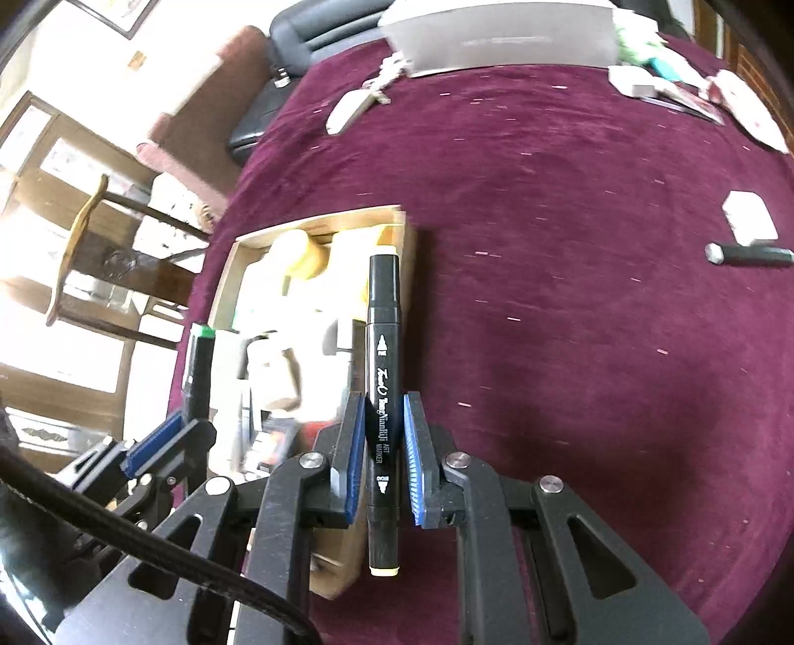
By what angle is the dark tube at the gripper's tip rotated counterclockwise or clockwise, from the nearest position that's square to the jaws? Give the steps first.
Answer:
Ends: upper (x=386, y=254); lower (x=384, y=575)
Axis, lower to upper (right, down, forward): [0.00, -0.98, 0.20]
Fingers: [-0.03, -0.23, 0.97]
Result: 0 degrees
